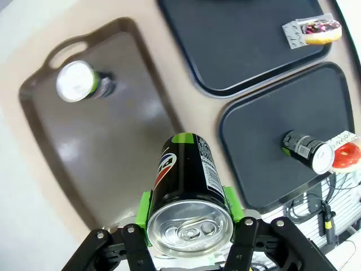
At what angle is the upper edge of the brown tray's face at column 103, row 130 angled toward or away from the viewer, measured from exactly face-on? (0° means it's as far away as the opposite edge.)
Toward by 13 deg.
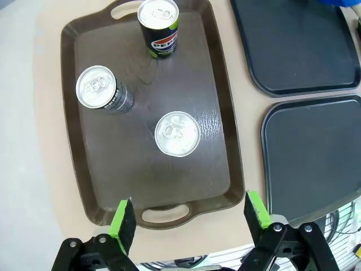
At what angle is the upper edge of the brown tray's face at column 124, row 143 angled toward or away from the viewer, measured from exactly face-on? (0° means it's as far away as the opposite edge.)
Toward by 5 deg.
